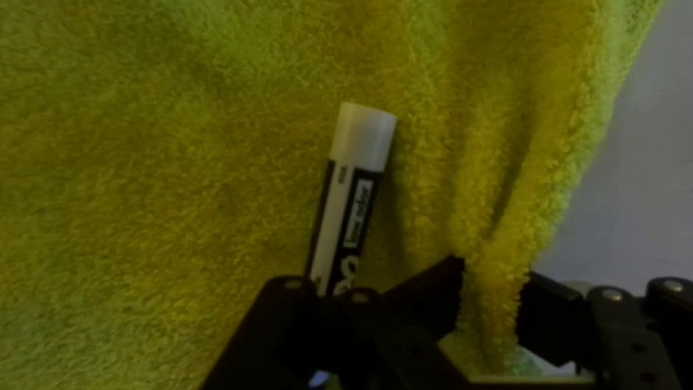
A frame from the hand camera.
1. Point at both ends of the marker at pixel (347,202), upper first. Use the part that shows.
(370,108) and (325,297)
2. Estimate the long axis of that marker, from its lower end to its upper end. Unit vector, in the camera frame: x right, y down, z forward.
x=0.23, y=-0.97, z=-0.10
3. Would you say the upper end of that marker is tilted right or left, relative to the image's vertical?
right
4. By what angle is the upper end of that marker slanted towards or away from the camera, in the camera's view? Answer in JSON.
{"direction": "towards", "degrees": 7}
